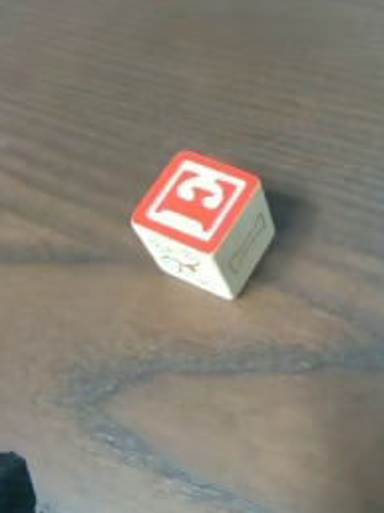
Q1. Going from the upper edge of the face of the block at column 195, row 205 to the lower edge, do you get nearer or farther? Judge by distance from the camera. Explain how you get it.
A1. Normal (right, down, forward): [-0.30, -0.45, -0.84]
Result: Nearer.

